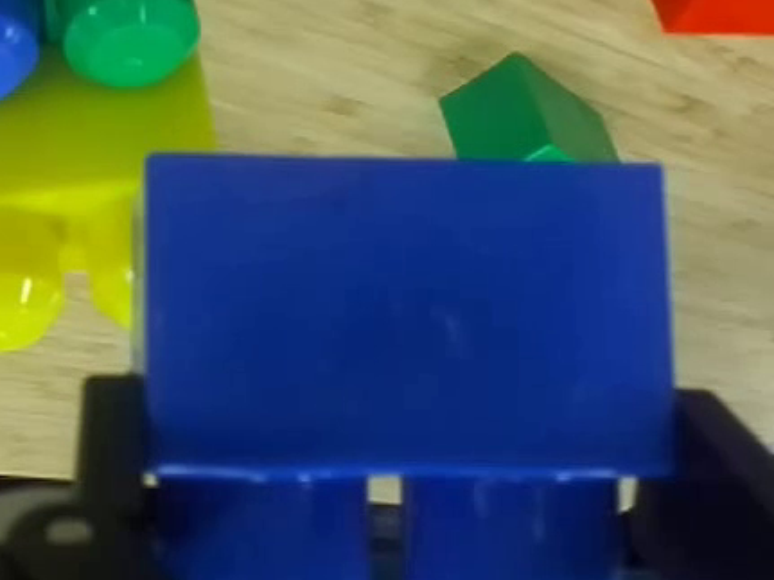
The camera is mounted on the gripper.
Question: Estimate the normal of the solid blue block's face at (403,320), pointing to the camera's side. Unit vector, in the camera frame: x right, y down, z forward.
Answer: [0.22, -0.25, -0.94]

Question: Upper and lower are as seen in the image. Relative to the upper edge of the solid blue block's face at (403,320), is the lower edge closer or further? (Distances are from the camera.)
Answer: closer

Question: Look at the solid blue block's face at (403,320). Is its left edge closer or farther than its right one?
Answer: closer

